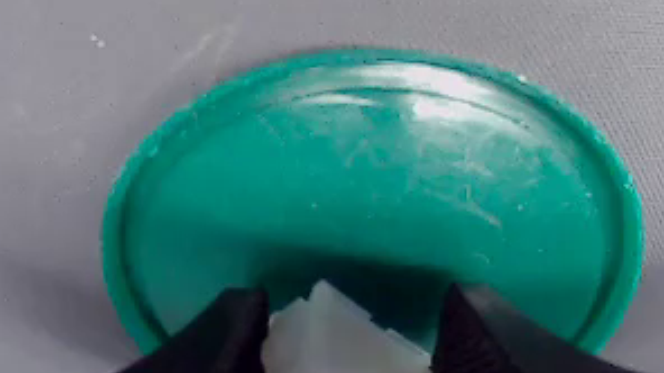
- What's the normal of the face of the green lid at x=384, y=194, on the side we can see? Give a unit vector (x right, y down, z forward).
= [-0.07, 0.41, -0.91]
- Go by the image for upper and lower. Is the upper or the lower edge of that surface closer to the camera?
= The upper edge.
